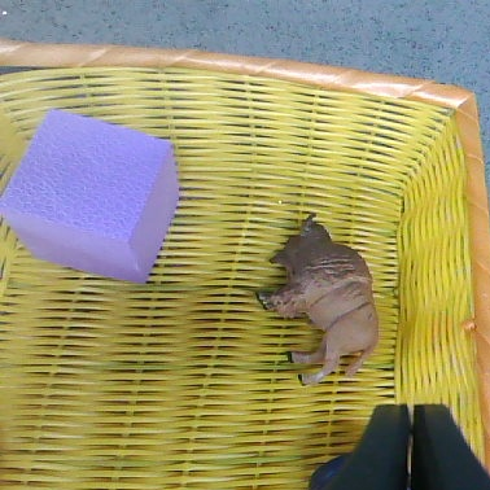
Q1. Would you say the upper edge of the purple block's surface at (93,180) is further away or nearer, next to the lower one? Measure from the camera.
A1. Further away.

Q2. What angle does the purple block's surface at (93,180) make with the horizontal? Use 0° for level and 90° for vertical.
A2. 5°.

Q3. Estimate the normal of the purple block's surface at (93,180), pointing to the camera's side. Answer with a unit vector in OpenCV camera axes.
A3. x=0.01, y=-0.44, z=-0.90

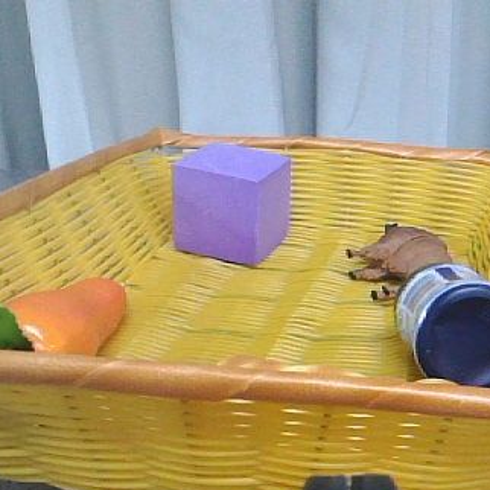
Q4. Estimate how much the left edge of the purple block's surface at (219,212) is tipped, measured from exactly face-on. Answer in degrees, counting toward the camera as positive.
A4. -26

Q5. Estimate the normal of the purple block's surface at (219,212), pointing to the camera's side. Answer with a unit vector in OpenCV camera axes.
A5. x=-0.40, y=0.33, z=-0.86

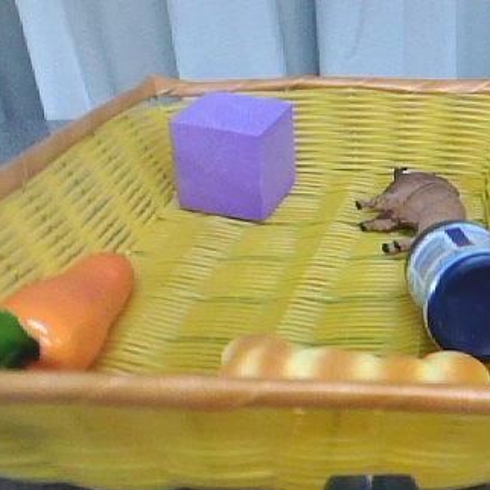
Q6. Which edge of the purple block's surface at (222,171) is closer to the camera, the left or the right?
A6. Right.

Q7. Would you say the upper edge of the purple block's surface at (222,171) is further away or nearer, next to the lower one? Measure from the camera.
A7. Nearer.

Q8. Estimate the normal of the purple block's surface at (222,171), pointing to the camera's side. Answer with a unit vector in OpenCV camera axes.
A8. x=-0.37, y=0.47, z=-0.80

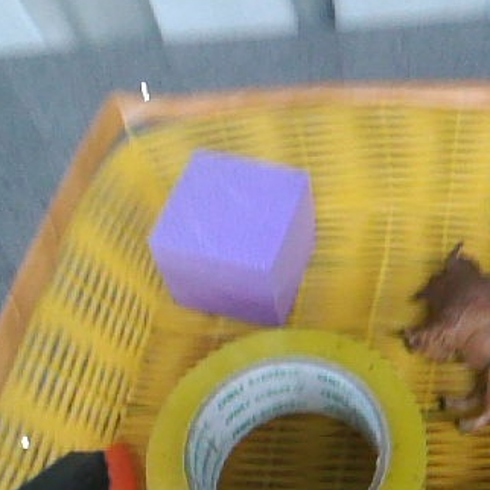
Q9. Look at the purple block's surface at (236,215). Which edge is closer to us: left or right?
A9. Right.

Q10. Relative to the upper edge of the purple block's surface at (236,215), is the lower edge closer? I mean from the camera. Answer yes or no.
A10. Yes.

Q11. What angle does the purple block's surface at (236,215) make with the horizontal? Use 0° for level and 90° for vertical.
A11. 7°.

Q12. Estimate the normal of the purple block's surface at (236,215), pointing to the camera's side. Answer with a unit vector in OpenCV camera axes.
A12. x=-0.12, y=-0.59, z=-0.80

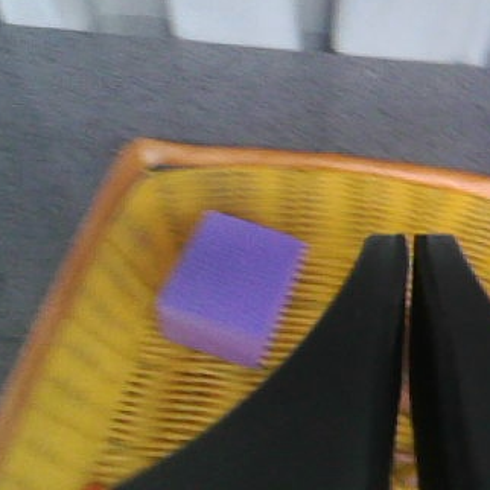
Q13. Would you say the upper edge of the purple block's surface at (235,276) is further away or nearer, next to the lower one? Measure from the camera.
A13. Further away.

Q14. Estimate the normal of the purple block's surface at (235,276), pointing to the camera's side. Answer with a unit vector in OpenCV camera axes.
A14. x=0.02, y=-0.42, z=-0.91

